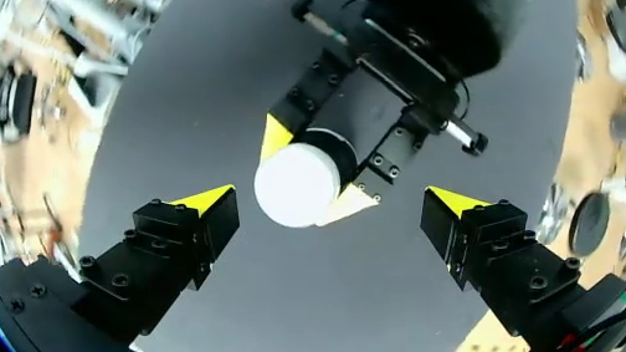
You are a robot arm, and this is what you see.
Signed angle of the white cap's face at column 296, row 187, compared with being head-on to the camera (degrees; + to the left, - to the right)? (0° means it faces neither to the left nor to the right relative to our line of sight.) 9
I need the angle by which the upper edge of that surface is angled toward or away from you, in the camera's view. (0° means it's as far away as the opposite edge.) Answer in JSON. {"direction": "toward", "degrees": 8}
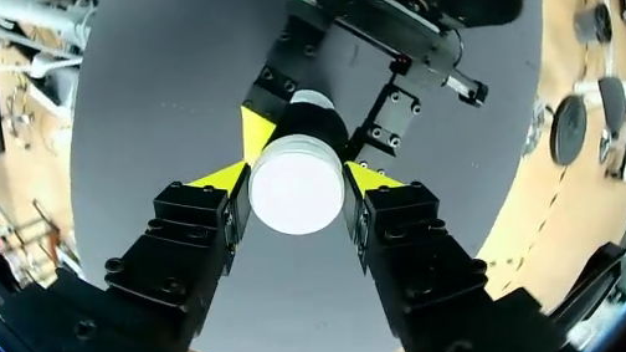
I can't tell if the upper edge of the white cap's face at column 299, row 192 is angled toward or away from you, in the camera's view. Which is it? toward
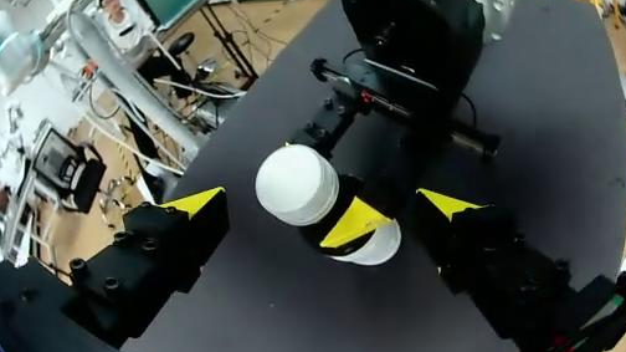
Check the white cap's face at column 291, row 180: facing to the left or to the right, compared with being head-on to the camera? left
